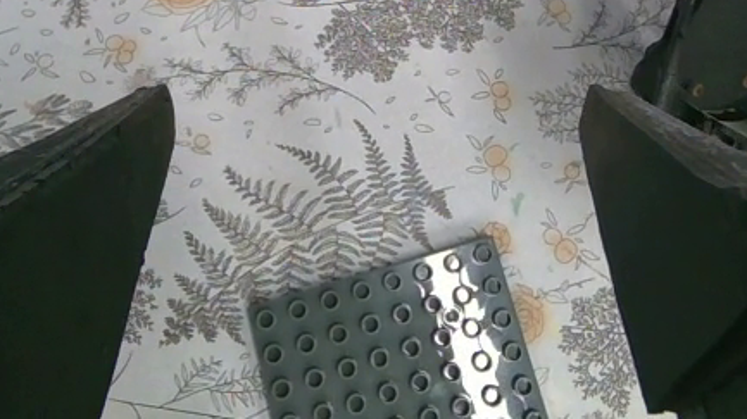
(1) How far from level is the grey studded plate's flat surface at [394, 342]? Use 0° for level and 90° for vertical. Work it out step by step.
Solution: Normal (right, down, forward): [0.08, -0.04, -1.00]
Up: [0.08, -0.04, -1.00]
Result: 0°
